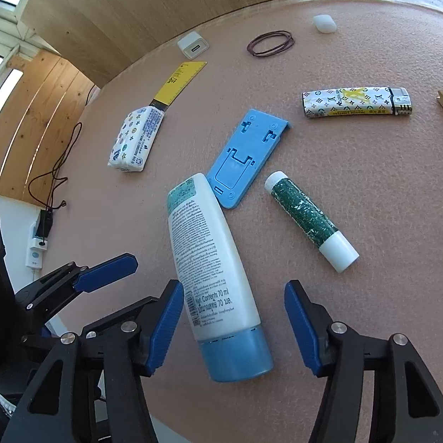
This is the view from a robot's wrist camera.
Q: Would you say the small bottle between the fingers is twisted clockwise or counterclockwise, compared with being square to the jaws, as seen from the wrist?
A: counterclockwise
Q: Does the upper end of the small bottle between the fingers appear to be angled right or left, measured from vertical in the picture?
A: left
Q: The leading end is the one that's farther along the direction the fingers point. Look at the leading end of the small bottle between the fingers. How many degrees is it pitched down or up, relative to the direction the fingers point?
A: 52 deg up
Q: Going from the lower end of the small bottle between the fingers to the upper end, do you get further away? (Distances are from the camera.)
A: yes
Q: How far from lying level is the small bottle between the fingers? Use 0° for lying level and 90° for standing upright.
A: 1 deg
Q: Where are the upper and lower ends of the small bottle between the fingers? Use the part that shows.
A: x=186, y=176 and x=245, y=380
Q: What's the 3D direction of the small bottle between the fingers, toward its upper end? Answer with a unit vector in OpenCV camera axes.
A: [-0.27, -0.87, 0.41]
